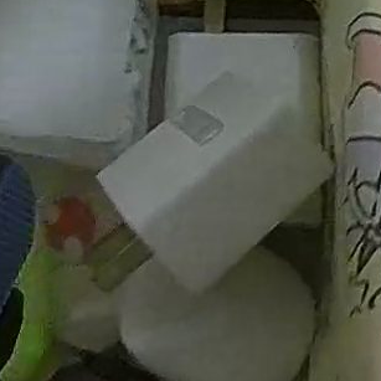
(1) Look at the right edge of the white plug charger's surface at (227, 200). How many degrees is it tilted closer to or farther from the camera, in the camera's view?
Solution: 21 deg farther from the camera.
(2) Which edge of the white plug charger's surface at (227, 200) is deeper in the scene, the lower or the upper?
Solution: The lower edge.
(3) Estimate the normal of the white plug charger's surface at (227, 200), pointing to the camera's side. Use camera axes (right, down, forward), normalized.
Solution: x=0.30, y=0.27, z=-0.91
